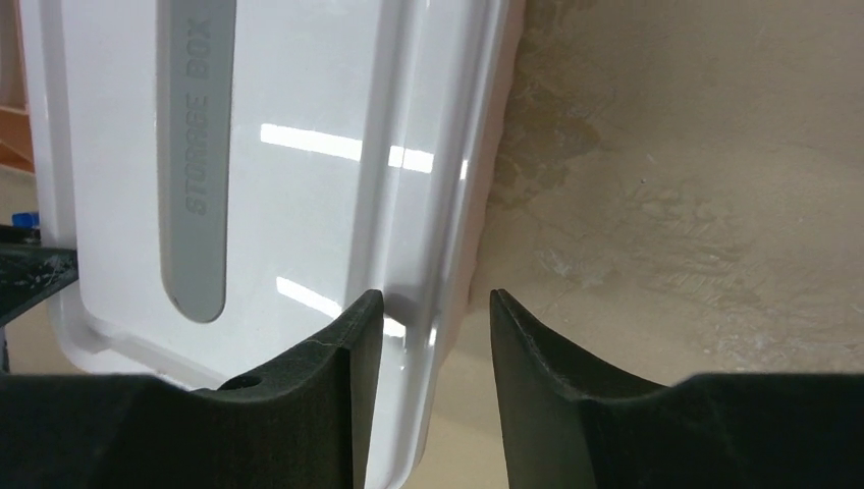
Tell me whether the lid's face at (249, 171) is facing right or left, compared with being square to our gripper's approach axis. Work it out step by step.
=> Normal (right, down, forward): (-0.38, 0.19, -0.91)
Fingers: (0.01, -0.77, 0.64)
Result: Left
